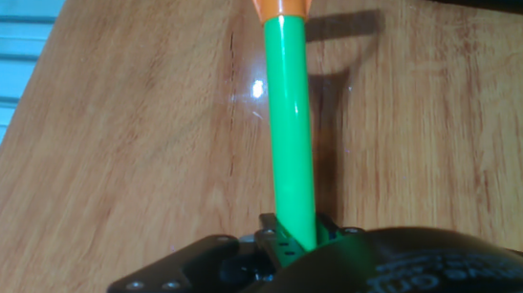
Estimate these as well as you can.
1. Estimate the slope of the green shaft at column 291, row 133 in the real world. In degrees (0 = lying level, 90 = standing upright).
25°
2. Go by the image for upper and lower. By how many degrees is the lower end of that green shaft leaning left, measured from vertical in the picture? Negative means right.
-3
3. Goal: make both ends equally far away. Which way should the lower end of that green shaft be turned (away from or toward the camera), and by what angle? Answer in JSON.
{"turn": "away", "degrees": 2}
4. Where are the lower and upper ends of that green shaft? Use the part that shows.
column 298, row 250 and column 285, row 16
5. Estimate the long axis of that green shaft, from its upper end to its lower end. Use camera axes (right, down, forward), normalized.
[0.05, 1.00, -0.01]
